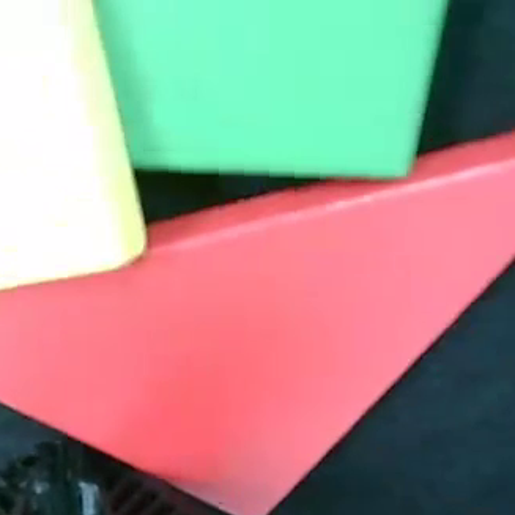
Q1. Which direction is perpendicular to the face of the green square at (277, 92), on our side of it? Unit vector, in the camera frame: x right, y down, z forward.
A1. (0.00, 0.39, -0.92)

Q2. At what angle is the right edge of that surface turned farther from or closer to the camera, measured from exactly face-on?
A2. 2° farther from the camera

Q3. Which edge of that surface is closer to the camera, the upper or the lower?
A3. The upper edge

